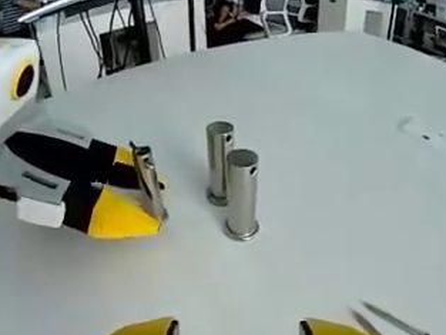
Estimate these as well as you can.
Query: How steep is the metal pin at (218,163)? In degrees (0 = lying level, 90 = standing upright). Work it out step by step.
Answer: Ends: upper (219,121); lower (217,205)
Axis, lower to upper (right, down, forward): (0.03, -0.81, -0.58)
Up: (-0.03, -0.81, -0.59)
Result: 86 degrees.
